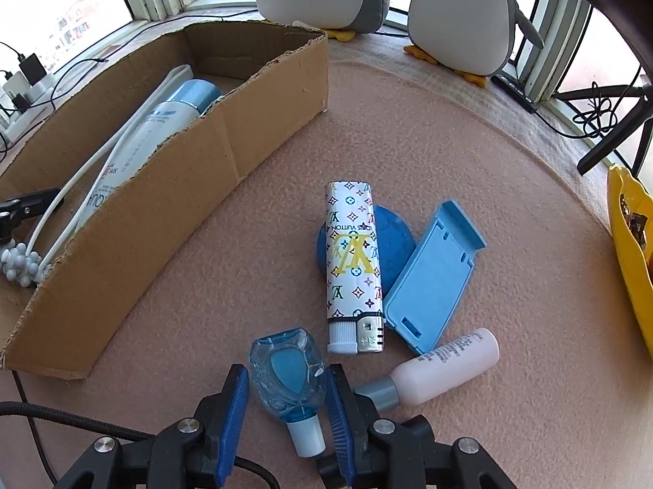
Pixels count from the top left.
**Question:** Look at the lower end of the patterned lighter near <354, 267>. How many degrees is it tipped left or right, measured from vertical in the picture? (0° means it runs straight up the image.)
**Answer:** Right by 3 deg.

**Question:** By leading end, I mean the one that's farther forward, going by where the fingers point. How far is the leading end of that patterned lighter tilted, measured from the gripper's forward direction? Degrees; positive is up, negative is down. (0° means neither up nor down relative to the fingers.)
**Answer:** 61

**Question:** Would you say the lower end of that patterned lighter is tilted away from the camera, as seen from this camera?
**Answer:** No.

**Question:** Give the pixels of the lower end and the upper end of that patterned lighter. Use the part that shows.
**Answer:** <357, 354> and <346, 180>

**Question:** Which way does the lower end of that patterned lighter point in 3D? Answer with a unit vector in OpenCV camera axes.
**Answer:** [0.03, 0.90, -0.43]

